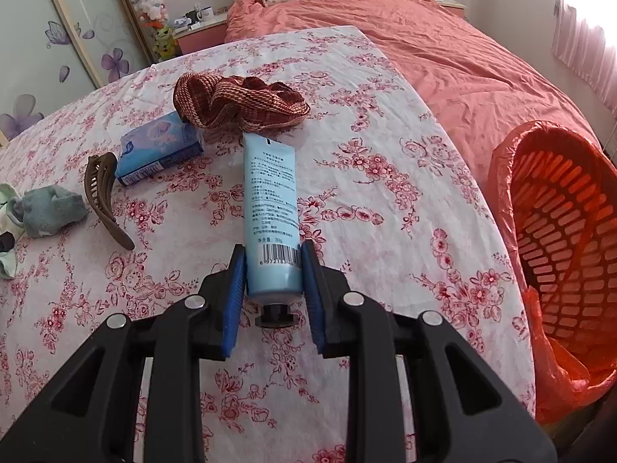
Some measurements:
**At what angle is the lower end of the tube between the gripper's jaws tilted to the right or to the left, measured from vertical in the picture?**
4° right.

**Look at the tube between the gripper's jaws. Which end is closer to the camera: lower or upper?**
Lower.

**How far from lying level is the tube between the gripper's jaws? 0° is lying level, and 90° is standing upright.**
2°.

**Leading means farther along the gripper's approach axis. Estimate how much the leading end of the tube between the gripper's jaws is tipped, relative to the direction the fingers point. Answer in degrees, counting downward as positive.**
-37

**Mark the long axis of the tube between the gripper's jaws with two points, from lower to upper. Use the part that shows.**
[278, 327] and [265, 131]

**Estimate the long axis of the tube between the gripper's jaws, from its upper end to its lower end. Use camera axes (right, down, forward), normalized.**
(0.13, 0.88, -0.46)

